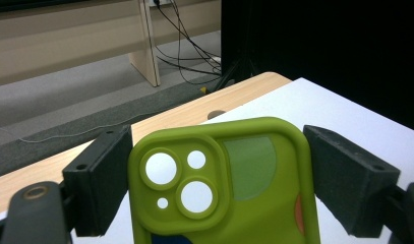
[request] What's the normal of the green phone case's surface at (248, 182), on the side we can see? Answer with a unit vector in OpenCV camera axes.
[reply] x=0.00, y=-0.02, z=-1.00
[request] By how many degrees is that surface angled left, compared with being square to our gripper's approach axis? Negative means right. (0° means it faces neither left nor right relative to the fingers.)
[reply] 2
